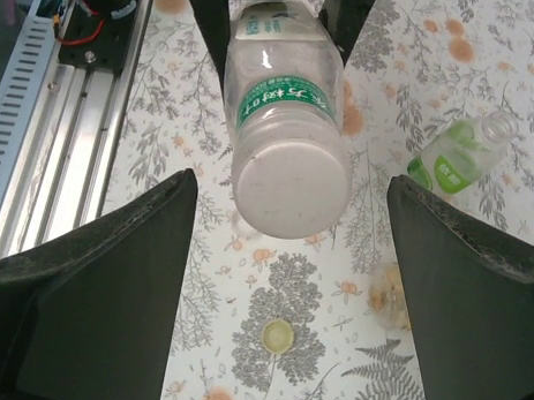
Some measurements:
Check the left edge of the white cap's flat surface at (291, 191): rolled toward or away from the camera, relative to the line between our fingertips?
Toward.

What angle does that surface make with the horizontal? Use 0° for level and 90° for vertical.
49 deg.

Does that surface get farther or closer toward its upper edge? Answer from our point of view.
Closer.

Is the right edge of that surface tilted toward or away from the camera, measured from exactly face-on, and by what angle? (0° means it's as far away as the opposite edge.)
Away by 9 deg.

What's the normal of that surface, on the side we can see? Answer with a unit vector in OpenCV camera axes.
(0.09, 0.53, -0.84)

